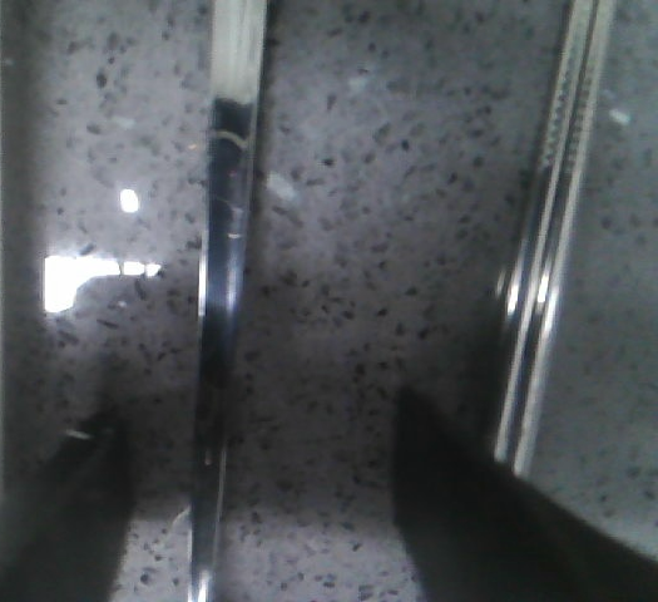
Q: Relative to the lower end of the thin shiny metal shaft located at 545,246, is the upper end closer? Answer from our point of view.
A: yes
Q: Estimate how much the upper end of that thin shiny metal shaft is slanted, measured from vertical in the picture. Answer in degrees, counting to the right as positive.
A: 10
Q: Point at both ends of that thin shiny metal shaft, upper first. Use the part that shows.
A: 589,0 and 505,470
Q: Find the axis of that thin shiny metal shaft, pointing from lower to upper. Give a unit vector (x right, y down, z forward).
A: (0.10, -0.96, -0.25)
